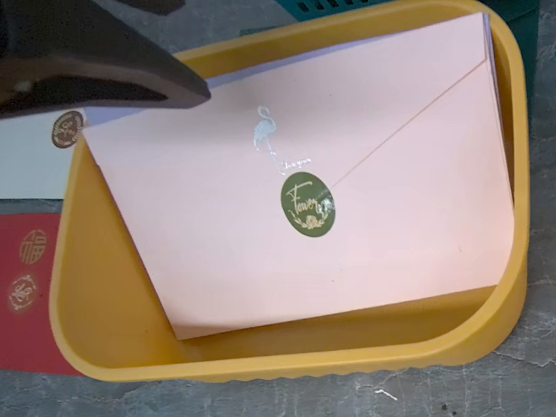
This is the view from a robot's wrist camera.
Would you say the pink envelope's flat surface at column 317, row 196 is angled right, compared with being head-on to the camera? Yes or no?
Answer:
no
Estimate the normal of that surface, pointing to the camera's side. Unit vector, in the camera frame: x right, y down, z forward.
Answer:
[-0.56, 0.10, -0.82]
